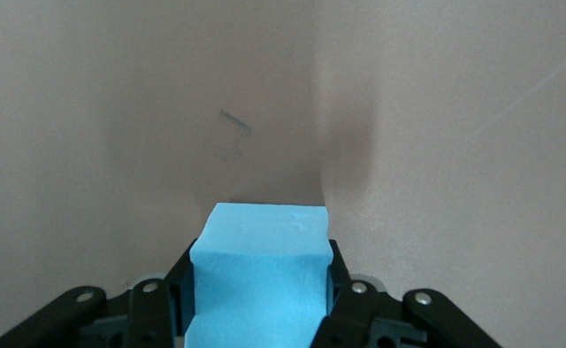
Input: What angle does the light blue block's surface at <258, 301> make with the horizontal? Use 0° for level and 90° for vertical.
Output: 5 deg
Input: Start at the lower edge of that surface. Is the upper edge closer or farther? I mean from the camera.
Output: Closer
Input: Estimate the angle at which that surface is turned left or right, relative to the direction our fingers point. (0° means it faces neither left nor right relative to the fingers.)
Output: 1 deg left
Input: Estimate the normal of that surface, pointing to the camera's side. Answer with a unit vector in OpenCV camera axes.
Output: x=-0.03, y=0.19, z=-0.98
